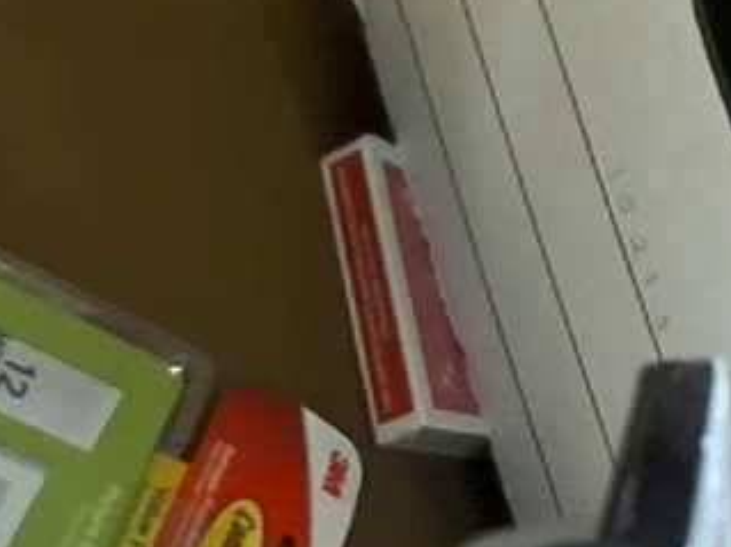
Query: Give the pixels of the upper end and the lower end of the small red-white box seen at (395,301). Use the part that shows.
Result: (358,137) and (432,463)
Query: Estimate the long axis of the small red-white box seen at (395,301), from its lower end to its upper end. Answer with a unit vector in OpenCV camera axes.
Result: (-0.20, -0.93, 0.32)
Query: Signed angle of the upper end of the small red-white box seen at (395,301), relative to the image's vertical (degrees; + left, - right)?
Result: 13
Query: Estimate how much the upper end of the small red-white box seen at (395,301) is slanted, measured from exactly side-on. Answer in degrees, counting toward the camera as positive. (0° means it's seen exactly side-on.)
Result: -18
